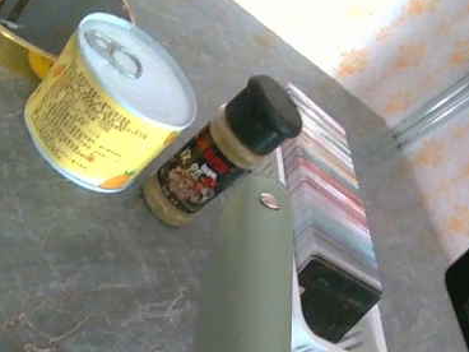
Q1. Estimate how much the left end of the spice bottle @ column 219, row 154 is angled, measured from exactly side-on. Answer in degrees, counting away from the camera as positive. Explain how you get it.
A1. Ends: left column 154, row 213; right column 286, row 93
Axis, right to left (right, down, forward): [-0.68, 0.57, 0.46]
Result: 28

